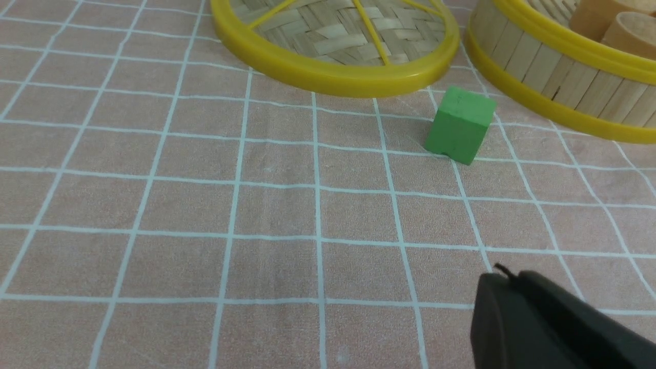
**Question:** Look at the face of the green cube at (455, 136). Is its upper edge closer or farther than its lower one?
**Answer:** Closer.

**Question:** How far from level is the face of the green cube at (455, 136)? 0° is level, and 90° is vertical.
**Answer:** 89°.

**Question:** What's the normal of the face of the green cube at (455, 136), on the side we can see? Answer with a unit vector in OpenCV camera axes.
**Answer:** (-0.37, 0.61, -0.70)

